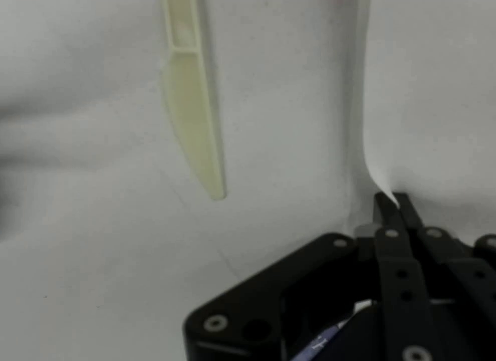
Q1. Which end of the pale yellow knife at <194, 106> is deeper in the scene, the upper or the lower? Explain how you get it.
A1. Ends: upper <177, 0>; lower <209, 201>
Axis, lower to upper (right, down, forward): x=-0.07, y=-0.84, z=-0.54
Result: Lower.

